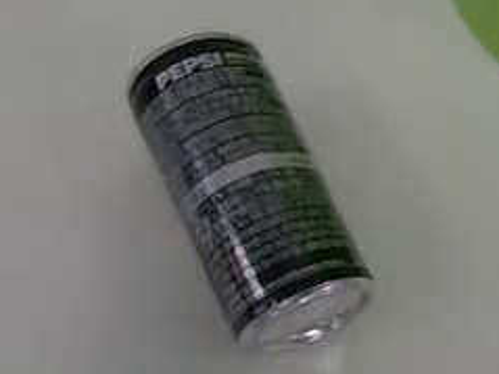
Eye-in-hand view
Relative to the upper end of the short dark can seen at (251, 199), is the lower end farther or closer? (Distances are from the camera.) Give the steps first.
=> Ends: lower (321, 339); upper (174, 43)
Axis, upper to lower (right, down, forward): [0.38, 0.81, -0.45]
Result: closer
